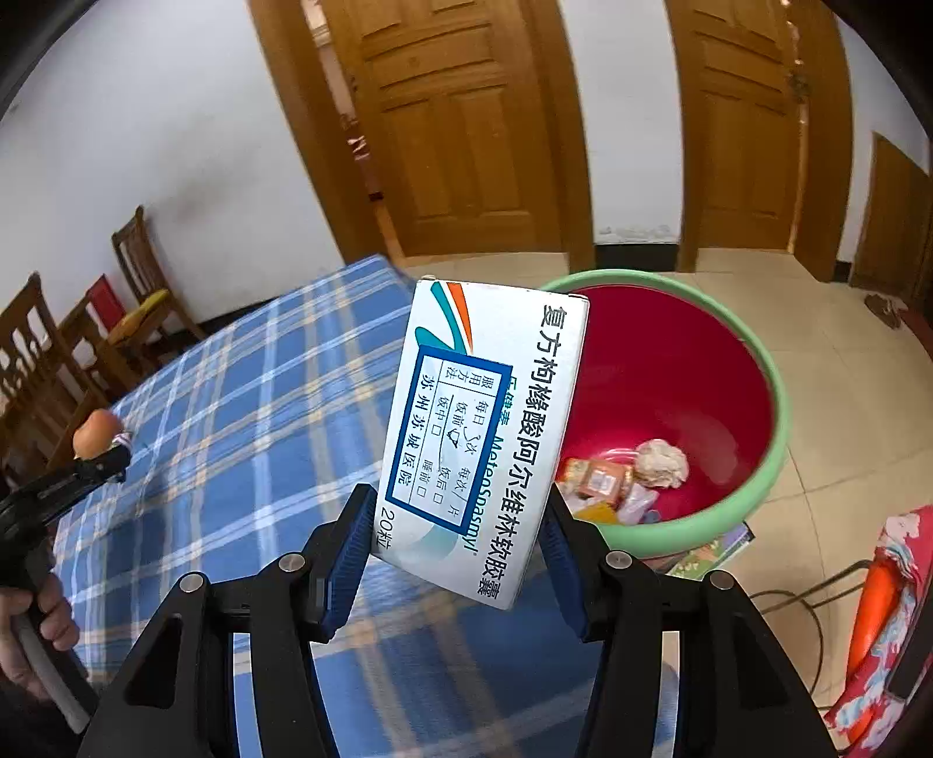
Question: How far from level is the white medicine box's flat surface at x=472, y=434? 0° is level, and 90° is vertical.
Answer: 41 degrees

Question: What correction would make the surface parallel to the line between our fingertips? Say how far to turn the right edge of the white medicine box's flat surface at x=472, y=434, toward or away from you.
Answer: turn it 22 degrees away from me

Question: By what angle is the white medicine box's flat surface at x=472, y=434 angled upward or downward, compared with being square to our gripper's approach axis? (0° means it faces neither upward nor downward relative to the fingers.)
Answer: 17 degrees up

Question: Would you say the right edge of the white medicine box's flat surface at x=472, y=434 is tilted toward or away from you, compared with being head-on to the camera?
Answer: toward

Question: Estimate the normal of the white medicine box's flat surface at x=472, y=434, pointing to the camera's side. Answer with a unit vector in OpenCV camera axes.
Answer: x=-0.36, y=-0.08, z=-0.93

